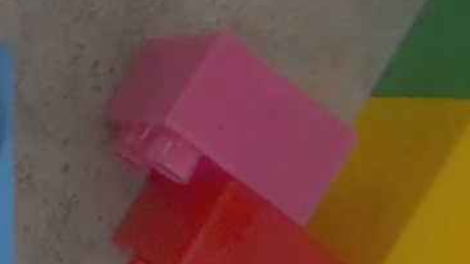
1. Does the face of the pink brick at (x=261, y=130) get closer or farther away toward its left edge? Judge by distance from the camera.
closer
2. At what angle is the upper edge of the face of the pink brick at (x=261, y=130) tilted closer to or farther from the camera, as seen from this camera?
2° farther from the camera
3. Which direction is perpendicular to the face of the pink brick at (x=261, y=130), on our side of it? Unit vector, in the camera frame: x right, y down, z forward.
x=0.53, y=-0.02, z=-0.85
